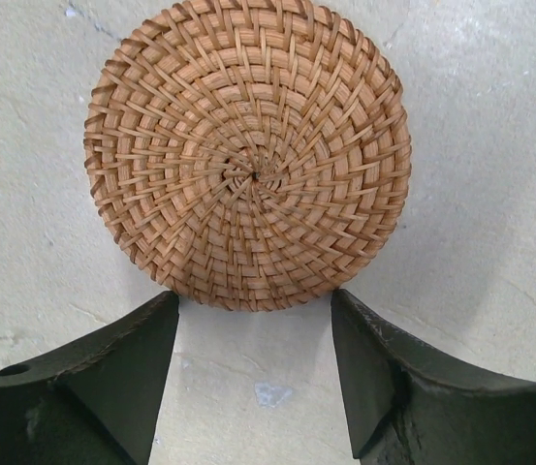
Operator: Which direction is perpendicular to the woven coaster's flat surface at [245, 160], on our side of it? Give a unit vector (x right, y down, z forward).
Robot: (-0.04, 0.33, -0.94)
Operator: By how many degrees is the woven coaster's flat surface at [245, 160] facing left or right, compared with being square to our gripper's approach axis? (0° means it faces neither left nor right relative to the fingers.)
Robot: left by 2°
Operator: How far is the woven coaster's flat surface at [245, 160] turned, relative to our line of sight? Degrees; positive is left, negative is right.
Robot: 5
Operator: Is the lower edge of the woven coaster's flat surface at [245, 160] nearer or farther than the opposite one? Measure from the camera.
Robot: farther
